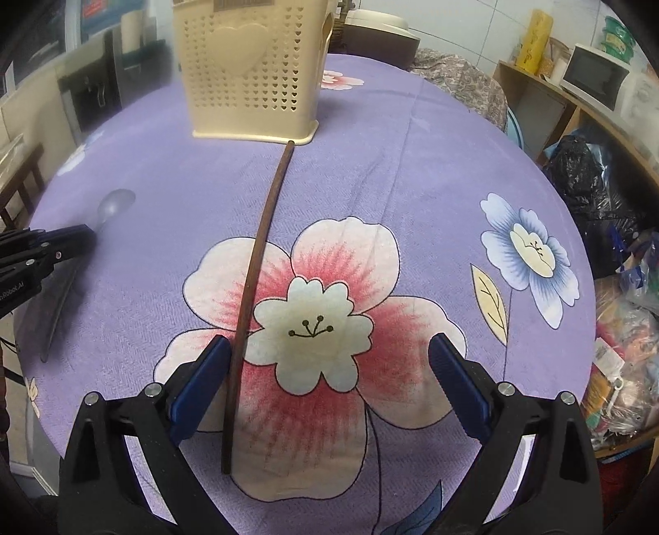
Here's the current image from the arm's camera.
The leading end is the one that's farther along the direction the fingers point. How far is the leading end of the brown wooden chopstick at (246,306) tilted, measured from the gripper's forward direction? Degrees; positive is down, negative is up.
-43
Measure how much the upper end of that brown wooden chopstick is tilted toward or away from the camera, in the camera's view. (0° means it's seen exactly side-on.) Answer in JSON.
{"direction": "away", "degrees": 34}
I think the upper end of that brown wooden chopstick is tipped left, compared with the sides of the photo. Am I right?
no
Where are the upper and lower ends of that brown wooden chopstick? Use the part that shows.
(291,140) and (226,474)
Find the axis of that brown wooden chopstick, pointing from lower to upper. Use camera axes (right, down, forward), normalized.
(0.05, -0.85, 0.53)
